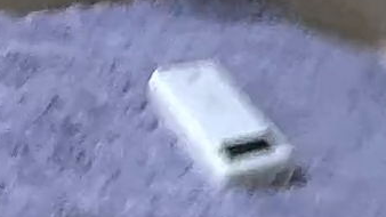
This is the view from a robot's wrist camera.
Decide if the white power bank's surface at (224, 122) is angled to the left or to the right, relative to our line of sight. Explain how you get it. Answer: Normal (right, down, forward): x=0.12, y=-0.83, z=-0.55
Result: To the right
